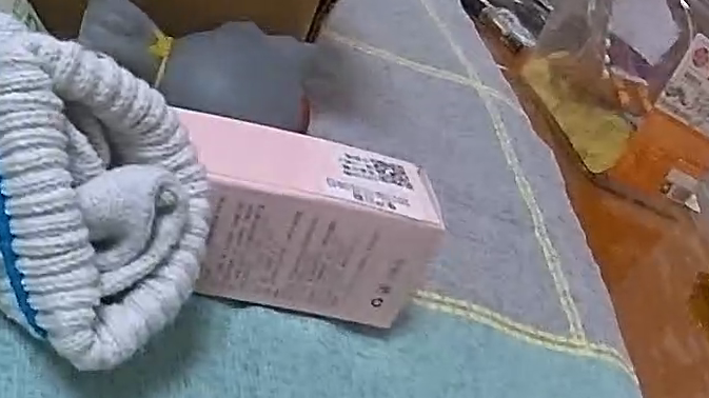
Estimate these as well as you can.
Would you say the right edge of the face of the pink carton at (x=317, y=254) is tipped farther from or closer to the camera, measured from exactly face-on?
farther from the camera

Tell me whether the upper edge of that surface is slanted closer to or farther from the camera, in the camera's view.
closer to the camera

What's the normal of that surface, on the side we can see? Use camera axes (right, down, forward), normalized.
(0.24, 0.60, -0.76)

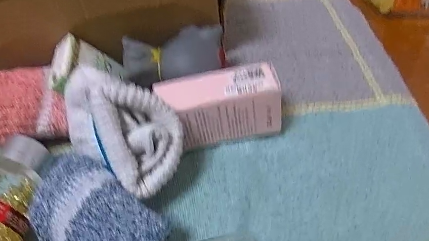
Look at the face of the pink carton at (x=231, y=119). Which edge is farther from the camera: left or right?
the right edge

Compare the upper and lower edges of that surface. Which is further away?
the lower edge

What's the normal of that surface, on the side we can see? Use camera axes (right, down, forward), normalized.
(0.21, 0.66, -0.72)

